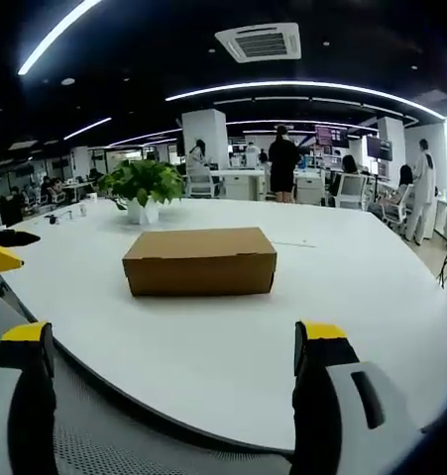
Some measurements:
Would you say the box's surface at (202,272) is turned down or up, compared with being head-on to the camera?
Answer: Down
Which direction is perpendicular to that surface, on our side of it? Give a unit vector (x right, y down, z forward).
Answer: x=0.08, y=0.38, z=-0.92
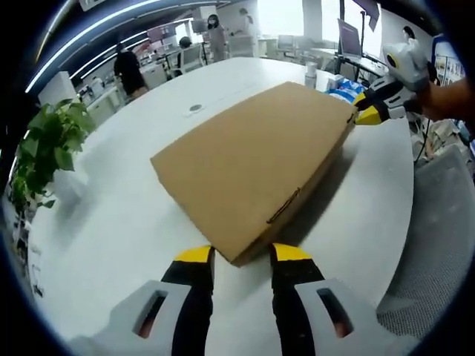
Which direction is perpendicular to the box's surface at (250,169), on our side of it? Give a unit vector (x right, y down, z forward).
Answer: x=-0.11, y=-0.57, z=-0.82
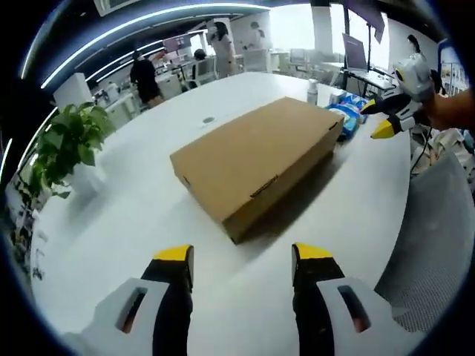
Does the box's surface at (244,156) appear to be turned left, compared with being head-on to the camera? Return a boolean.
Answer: True
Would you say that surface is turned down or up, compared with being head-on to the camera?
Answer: Up
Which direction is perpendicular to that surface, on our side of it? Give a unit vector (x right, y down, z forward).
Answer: x=-0.16, y=-0.64, z=-0.75
